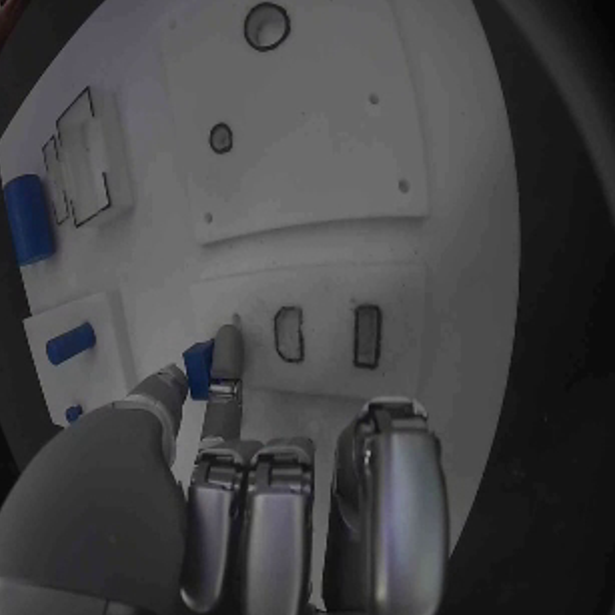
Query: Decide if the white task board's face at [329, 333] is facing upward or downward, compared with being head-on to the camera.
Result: Downward
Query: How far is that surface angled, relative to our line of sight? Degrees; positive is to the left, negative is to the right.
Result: 5
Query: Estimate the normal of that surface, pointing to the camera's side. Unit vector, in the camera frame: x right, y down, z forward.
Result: (-0.15, 0.16, -0.98)
